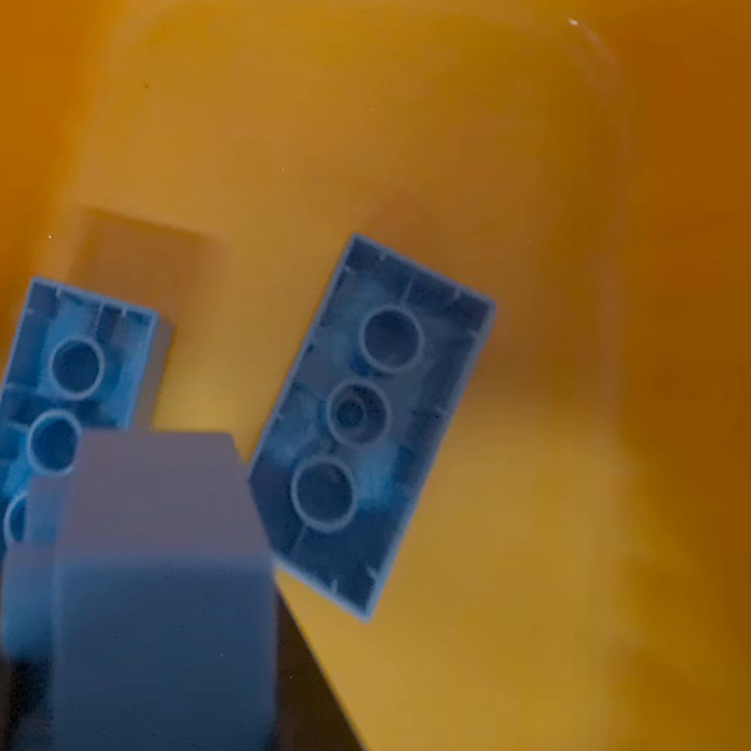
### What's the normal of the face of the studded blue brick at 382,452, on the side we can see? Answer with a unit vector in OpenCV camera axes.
(0.07, -0.04, -1.00)

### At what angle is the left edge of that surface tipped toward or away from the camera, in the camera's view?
5° toward.

